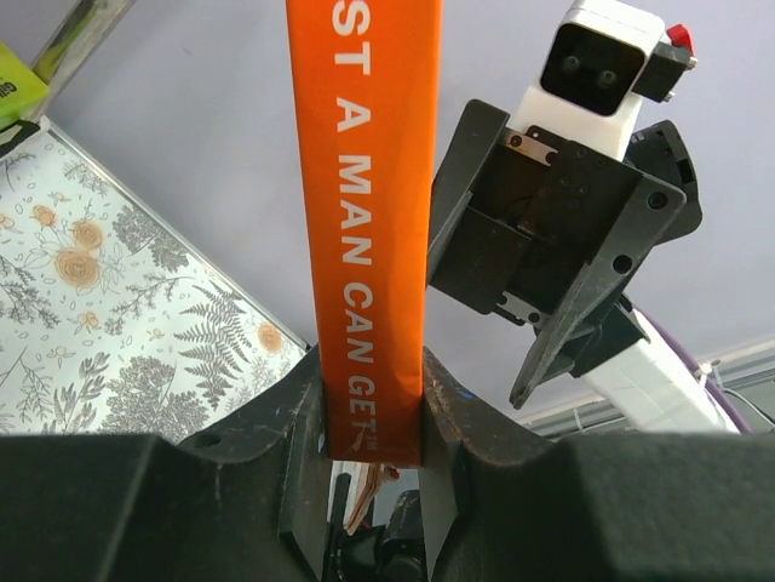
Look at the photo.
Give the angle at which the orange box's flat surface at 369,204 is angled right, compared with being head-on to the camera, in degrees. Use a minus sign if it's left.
-5
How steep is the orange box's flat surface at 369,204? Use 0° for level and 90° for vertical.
82 degrees
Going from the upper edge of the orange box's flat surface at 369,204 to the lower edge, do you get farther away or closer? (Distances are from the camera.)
Farther away
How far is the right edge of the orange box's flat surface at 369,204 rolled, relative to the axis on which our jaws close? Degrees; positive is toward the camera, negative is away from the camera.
4
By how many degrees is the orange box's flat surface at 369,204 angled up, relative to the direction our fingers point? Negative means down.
22
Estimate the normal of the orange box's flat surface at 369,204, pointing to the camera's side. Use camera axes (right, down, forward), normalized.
x=-0.05, y=0.47, z=-0.88
